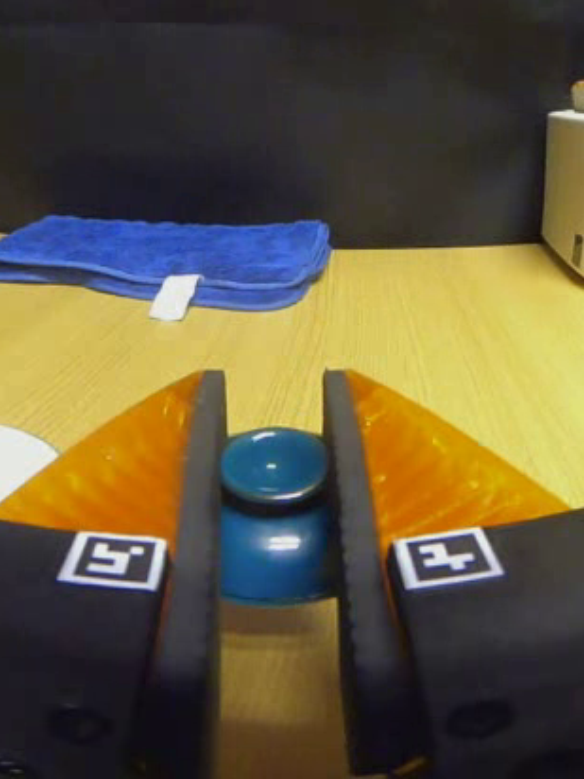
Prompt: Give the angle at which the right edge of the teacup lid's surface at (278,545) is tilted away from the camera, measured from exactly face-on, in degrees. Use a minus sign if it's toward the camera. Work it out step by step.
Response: Normal (right, down, forward): x=0.06, y=-0.55, z=-0.83
Result: 3

